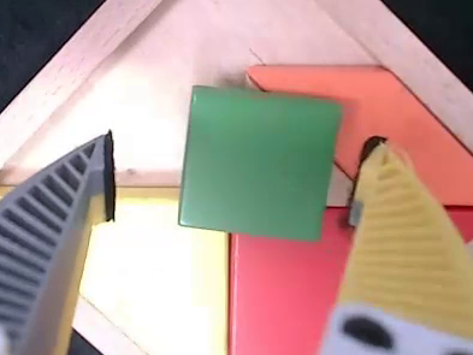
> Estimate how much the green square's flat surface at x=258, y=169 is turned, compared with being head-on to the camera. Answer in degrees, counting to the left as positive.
-7
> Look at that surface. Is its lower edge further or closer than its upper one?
Further.
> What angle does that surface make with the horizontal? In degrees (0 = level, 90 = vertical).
2 deg.
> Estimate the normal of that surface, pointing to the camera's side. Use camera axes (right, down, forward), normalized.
[0.08, 0.36, -0.93]
